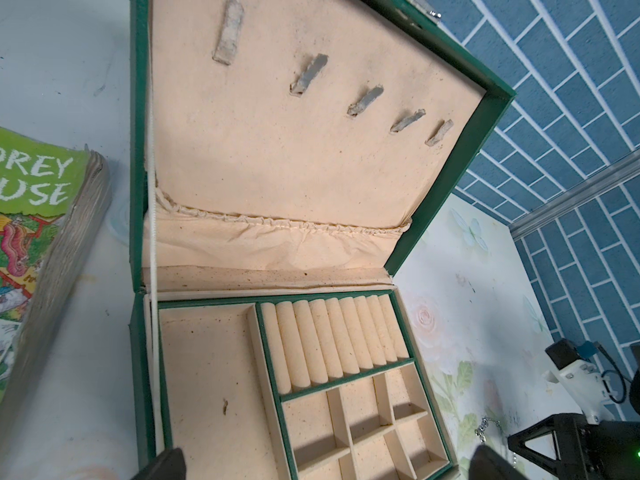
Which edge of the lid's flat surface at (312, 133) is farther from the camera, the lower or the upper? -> Lower
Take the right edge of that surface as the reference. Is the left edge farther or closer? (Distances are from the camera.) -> Closer
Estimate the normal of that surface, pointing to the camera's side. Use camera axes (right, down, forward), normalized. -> x=0.42, y=0.63, z=-0.66
